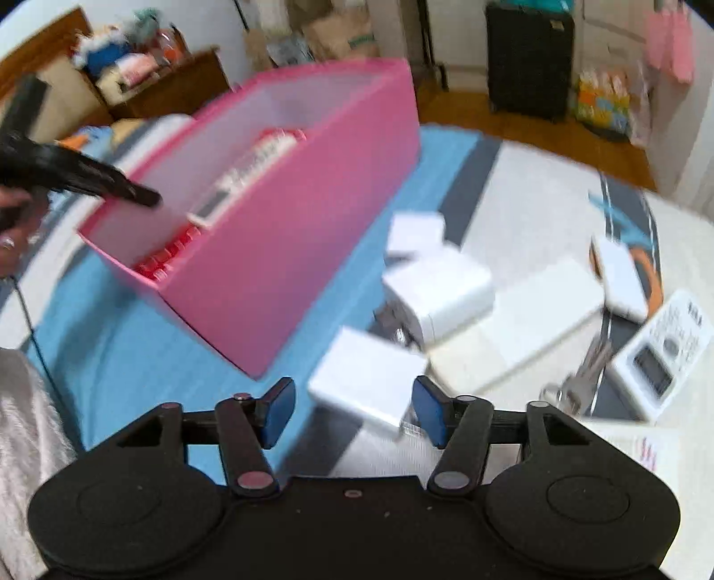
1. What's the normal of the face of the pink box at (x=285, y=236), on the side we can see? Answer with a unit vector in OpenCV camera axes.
[0.83, 0.32, -0.45]
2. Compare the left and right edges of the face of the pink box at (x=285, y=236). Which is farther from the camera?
Right.
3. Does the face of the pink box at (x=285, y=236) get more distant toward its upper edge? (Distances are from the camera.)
Nope.
